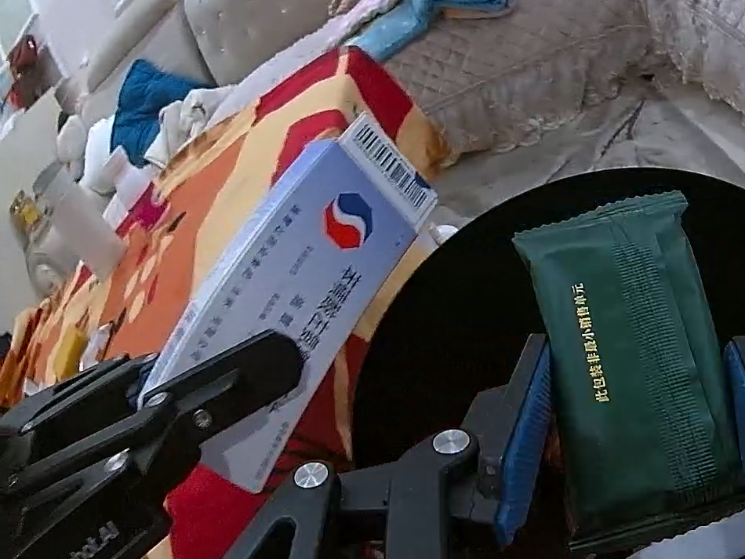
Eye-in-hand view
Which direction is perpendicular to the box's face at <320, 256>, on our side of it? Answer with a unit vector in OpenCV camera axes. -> x=0.41, y=0.03, z=-0.91
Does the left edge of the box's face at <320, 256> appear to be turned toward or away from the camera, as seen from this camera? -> Toward
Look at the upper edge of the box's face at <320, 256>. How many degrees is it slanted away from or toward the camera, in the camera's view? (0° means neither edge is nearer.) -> 0°
